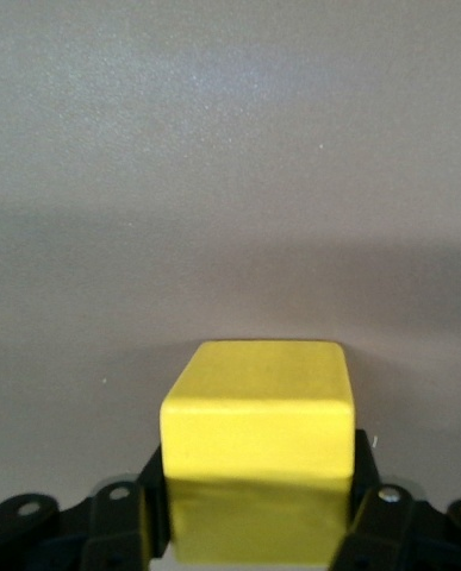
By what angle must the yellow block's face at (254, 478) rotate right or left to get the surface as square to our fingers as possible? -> Turn it 1 degree right.
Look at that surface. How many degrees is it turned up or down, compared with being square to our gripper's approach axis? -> 3 degrees down.
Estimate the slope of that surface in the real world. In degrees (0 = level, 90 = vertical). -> 4 degrees.
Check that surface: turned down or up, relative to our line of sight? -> Down.
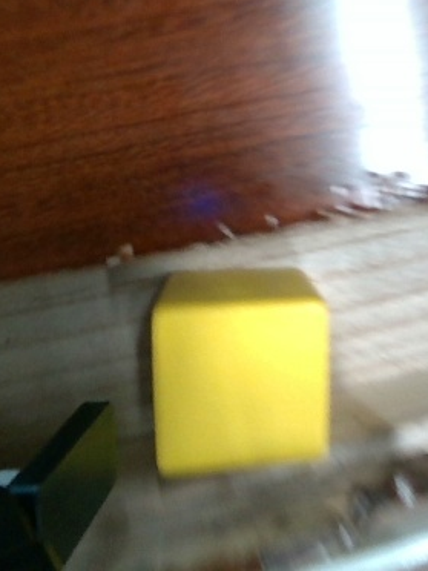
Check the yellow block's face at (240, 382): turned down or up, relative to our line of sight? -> Down.
